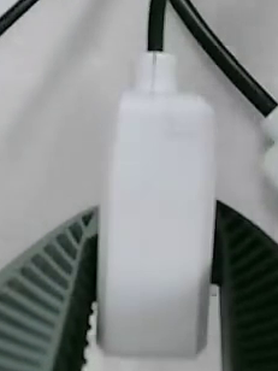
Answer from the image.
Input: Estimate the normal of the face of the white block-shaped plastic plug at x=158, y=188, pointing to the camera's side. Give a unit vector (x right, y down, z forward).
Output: (-0.01, 0.03, -1.00)
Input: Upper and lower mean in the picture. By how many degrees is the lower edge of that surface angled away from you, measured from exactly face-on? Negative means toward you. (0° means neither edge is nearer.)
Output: 2
